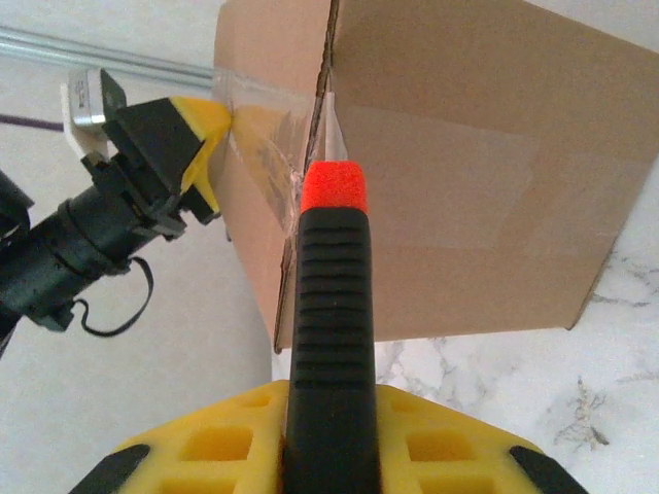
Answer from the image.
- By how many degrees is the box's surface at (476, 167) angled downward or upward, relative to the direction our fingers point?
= downward by 3°
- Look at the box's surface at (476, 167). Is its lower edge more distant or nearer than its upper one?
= more distant
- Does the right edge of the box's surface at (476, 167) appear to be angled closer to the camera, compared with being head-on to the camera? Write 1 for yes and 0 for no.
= 0
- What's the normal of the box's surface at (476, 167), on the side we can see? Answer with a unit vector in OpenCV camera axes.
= [0.36, 0.43, -0.83]
